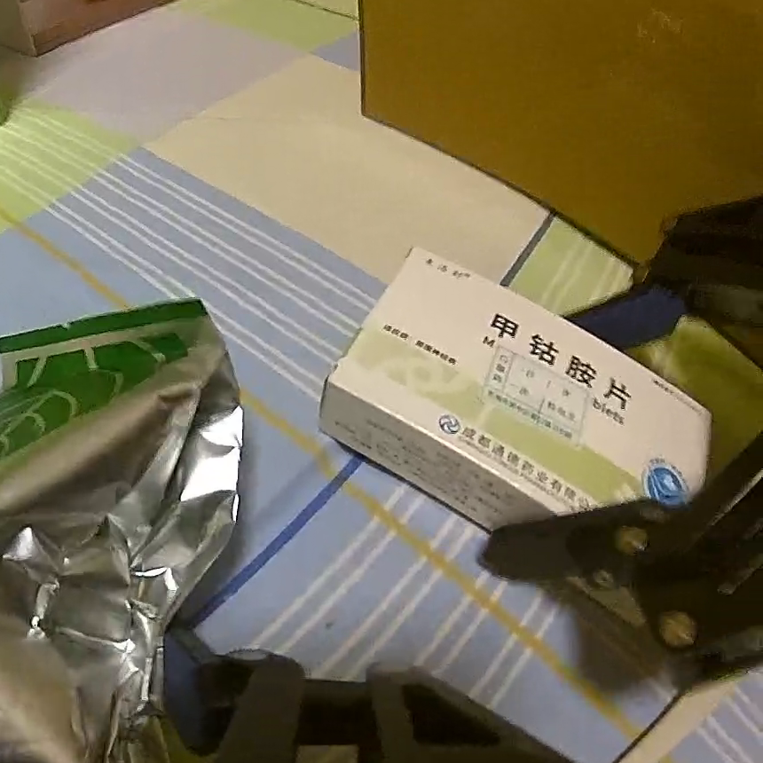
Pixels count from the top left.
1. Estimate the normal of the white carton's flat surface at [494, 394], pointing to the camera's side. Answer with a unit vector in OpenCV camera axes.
[0.18, -0.61, -0.77]
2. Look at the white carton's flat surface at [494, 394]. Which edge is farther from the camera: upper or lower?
Upper.
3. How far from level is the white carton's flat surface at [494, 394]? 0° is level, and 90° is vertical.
1 degree.
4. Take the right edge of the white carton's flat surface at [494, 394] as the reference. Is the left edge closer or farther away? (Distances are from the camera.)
Closer.
